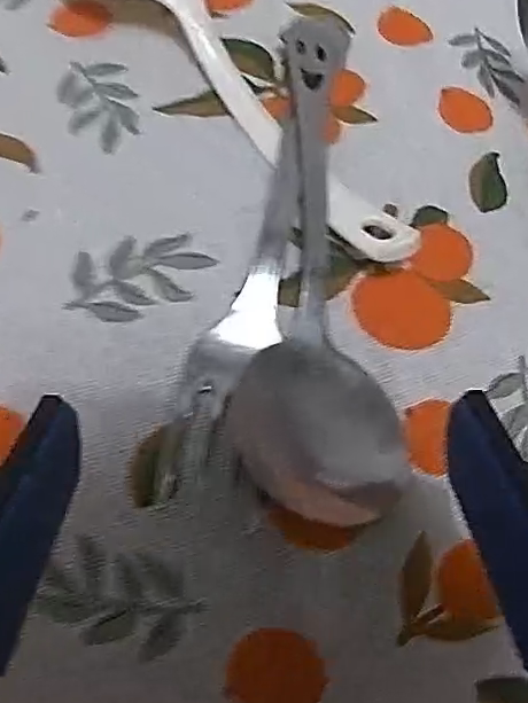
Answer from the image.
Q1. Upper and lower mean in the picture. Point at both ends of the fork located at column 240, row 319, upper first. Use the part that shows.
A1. column 313, row 139 and column 166, row 499

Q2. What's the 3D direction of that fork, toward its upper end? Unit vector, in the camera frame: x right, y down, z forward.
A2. x=0.33, y=-0.86, z=0.39

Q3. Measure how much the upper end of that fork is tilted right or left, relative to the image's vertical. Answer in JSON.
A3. {"direction": "right", "degrees": 22}

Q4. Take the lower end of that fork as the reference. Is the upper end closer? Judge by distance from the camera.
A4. No.

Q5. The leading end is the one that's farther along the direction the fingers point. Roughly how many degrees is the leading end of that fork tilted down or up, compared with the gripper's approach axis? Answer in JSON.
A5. {"direction": "up", "degrees": 41}

